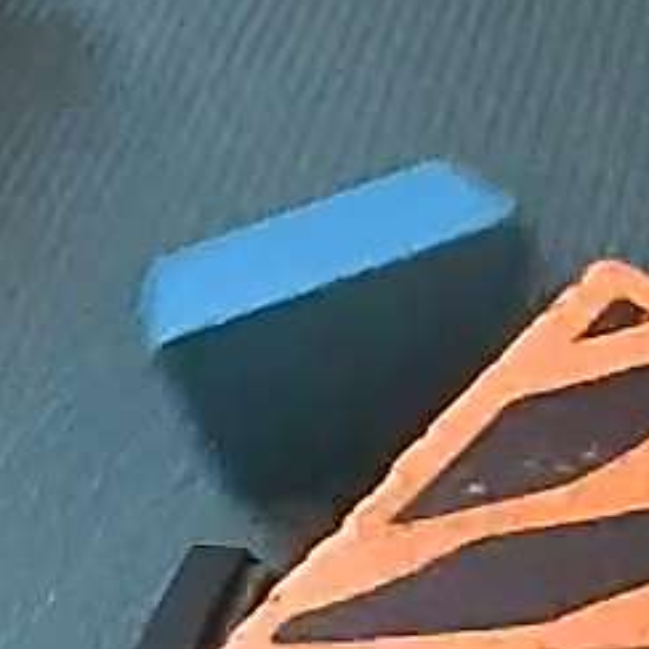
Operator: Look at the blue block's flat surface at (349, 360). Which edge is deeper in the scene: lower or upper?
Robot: The lower edge
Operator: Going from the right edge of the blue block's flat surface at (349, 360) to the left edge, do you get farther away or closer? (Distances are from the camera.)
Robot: Closer
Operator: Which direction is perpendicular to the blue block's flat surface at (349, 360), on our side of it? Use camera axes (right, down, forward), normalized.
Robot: (0.28, 0.75, -0.60)
